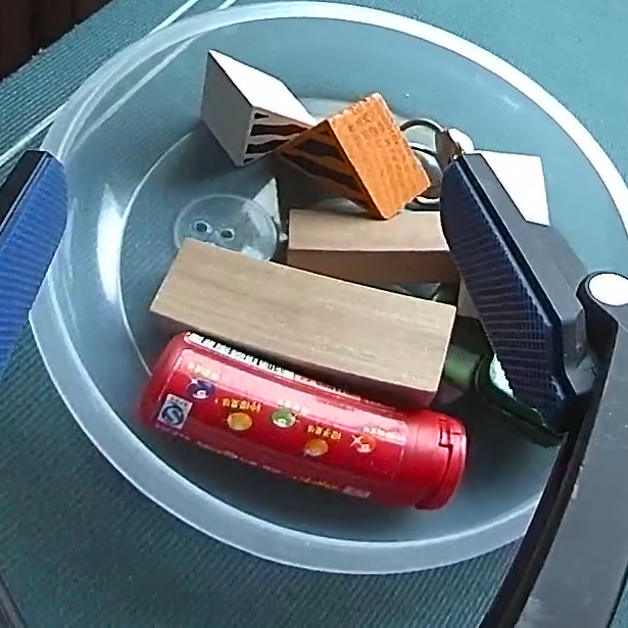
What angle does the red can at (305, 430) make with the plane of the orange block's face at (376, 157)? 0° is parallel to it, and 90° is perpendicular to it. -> 24°.
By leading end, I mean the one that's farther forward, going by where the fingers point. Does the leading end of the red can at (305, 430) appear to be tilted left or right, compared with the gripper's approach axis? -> Left.
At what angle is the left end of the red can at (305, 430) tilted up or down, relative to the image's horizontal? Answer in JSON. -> {"direction": "up", "degrees": 18}
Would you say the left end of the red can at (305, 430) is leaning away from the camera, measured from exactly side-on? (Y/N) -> N
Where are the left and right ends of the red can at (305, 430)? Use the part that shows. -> (152, 370) and (463, 472)
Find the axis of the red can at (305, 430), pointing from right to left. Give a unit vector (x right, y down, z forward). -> x=-0.93, y=-0.36, z=-0.08
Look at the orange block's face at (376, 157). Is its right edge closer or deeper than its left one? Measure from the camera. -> Deeper.
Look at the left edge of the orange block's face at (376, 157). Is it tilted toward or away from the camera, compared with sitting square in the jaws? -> Toward.
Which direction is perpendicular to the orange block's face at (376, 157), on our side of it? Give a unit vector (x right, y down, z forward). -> x=0.53, y=-0.06, z=-0.85
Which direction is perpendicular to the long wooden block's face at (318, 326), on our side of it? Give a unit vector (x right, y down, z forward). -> x=0.04, y=-0.41, z=-0.91
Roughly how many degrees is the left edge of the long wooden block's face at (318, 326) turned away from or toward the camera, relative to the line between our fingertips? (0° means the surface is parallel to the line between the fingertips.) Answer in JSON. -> {"direction": "away", "degrees": 3}
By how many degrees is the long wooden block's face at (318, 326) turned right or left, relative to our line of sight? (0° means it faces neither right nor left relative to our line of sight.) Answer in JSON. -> {"direction": "right", "degrees": 3}
